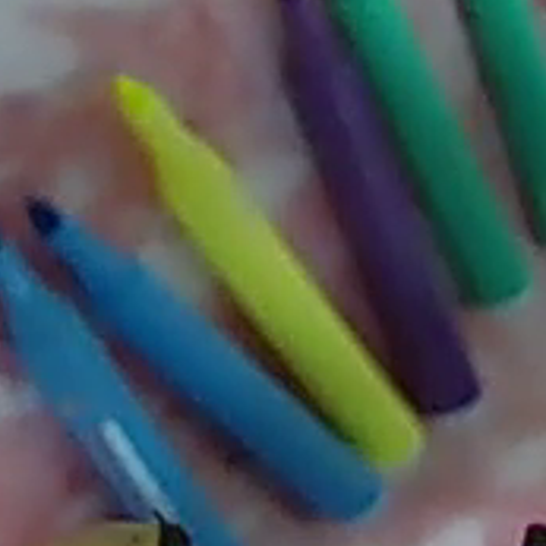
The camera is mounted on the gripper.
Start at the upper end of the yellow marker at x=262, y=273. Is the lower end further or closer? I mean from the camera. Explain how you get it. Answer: Ends: lower x=408, y=463; upper x=119, y=79
Axis, upper to lower (right, down, forward): [0.51, 0.70, 0.49]
Result: Further
